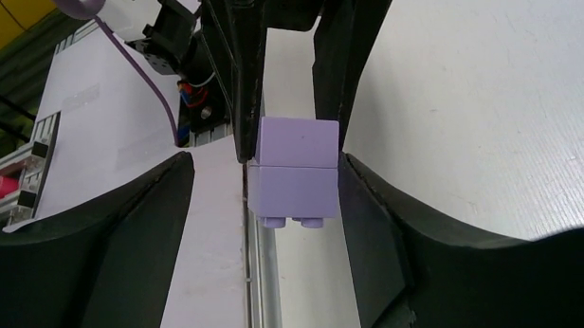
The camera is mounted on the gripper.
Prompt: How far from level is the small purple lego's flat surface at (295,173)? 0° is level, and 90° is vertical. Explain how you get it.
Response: Normal (right, down, forward): [0.26, 0.02, -0.97]
Up: [-0.50, -0.29, -0.81]
Result: 49°.

